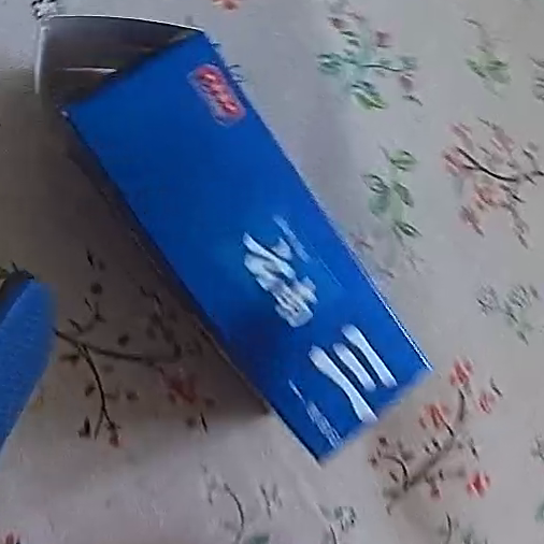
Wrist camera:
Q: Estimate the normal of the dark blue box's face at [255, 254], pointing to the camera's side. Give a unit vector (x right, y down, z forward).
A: (0.41, -0.06, -0.91)
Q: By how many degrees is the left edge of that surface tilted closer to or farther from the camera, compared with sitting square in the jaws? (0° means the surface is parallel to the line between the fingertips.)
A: Closer by 26 deg
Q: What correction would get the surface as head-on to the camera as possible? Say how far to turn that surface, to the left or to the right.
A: Turn it left by 23 deg
